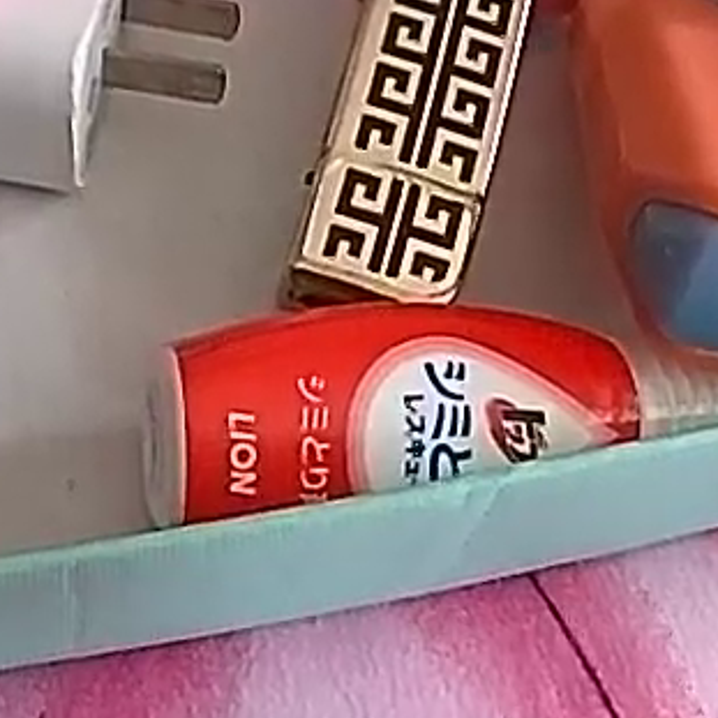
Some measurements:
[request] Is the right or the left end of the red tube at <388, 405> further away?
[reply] The right end.
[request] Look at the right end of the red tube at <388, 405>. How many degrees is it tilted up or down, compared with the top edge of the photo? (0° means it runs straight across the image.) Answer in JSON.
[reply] {"direction": "up", "degrees": 9}
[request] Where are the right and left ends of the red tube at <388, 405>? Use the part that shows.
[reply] <636, 365> and <139, 442>
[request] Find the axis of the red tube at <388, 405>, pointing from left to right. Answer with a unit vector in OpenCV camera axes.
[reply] (0.94, -0.13, 0.30)
